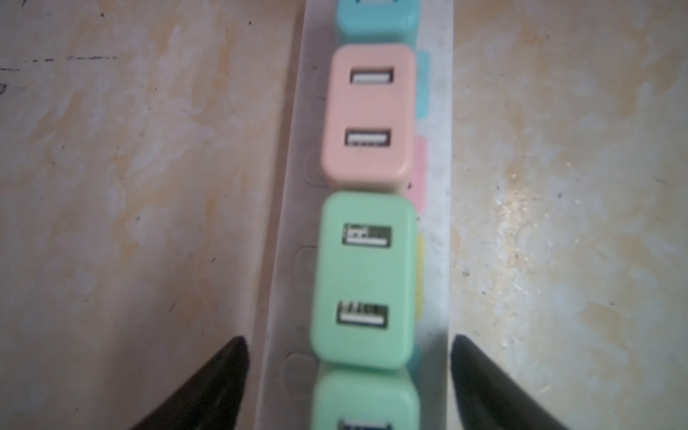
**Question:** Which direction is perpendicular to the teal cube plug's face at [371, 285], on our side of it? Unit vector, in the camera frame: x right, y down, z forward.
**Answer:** (-0.06, -0.17, -0.98)

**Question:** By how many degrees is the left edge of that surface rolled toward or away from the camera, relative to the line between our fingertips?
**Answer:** 3° away

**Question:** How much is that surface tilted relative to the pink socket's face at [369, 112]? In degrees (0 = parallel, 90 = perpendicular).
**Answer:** 3°

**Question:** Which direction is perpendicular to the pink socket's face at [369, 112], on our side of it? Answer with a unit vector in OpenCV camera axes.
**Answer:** (-0.11, -0.18, -0.98)

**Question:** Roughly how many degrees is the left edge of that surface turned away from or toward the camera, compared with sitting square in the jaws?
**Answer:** 6° away

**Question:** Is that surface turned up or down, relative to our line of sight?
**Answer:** Up

